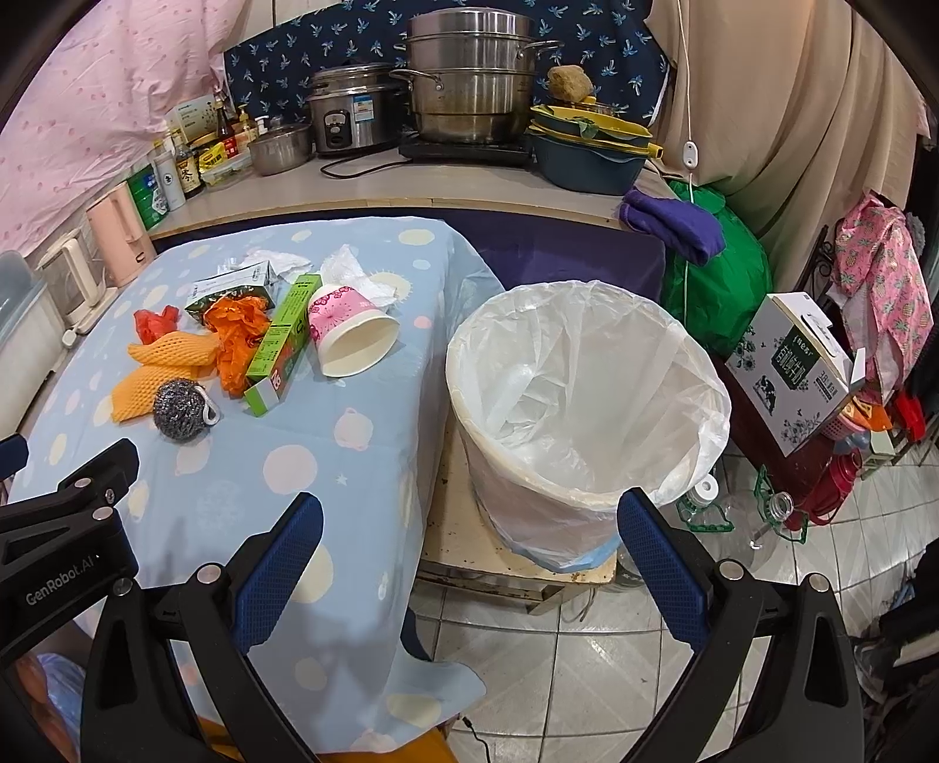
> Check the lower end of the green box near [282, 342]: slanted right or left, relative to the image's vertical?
left
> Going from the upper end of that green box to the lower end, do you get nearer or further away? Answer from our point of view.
nearer
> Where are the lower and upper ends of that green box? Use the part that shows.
[257, 415] and [311, 271]
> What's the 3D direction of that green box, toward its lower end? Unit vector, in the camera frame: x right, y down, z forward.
[-0.01, 0.84, -0.55]
